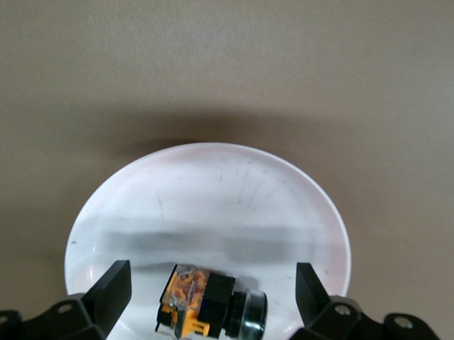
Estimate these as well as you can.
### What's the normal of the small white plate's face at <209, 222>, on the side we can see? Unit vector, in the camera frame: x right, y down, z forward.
x=0.04, y=0.30, z=-0.95

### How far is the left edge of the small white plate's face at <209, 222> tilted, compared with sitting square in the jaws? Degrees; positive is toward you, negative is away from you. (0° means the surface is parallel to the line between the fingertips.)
3

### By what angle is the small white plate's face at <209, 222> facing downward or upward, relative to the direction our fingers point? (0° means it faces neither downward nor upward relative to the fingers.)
10° downward

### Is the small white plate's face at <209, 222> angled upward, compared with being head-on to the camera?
nope

